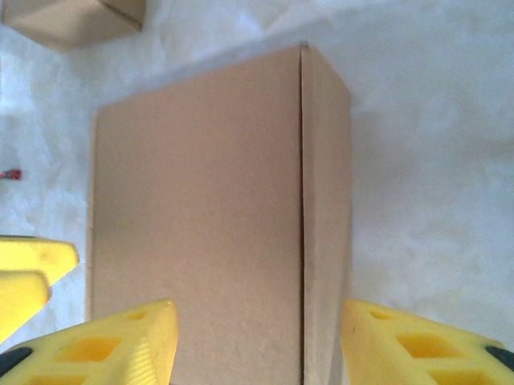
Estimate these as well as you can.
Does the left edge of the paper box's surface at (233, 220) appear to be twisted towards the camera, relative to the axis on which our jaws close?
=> no
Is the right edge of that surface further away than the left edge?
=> no
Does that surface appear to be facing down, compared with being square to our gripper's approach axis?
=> no
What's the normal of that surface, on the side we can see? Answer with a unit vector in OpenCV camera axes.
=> [-0.55, -0.06, -0.84]
